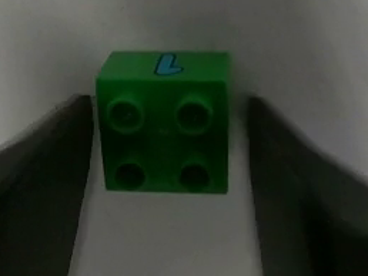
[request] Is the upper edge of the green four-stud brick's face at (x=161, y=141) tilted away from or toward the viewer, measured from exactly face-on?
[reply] Toward the viewer.
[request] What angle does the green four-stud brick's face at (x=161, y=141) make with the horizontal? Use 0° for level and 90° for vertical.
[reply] 1 degree.
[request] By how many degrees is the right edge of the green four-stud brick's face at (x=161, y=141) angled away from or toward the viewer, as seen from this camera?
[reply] Toward the viewer by 9 degrees.
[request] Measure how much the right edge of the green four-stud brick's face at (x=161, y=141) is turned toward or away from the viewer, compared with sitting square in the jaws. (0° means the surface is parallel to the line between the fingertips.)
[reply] Toward the viewer by 5 degrees.
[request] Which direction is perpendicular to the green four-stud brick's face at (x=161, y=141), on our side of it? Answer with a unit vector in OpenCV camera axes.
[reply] x=-0.10, y=0.46, z=-0.88
